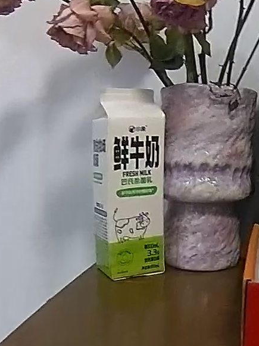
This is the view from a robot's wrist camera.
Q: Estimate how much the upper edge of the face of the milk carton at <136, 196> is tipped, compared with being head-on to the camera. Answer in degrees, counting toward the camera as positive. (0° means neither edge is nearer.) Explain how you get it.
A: Normal (right, down, forward): [0.32, 0.06, -0.95]
Result: 7
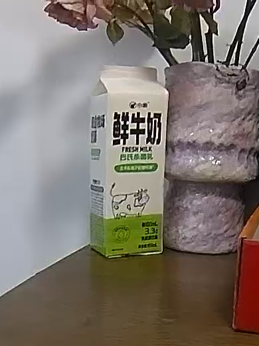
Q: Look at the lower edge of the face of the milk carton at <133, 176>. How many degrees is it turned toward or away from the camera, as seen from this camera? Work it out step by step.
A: Normal (right, down, forward): [0.32, 0.05, -0.95]
Result: 4 degrees away from the camera
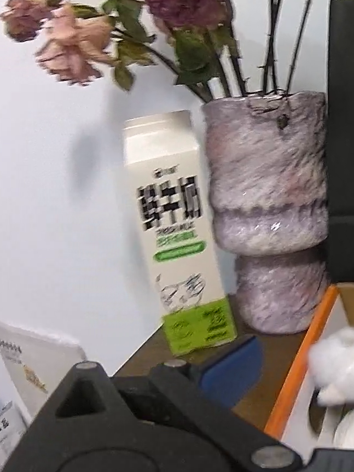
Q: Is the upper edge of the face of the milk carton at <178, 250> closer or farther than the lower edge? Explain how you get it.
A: Normal (right, down, forward): [0.07, 0.23, -0.97]
Result: closer
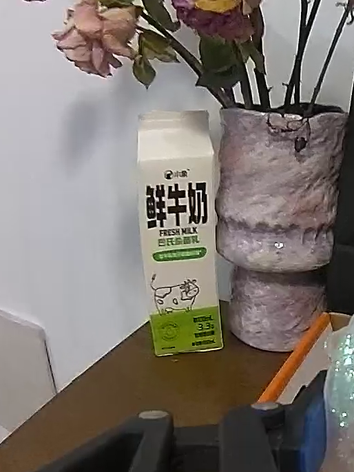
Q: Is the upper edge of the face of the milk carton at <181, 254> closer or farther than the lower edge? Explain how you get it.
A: Normal (right, down, forward): [0.06, 0.30, -0.95]
Result: closer
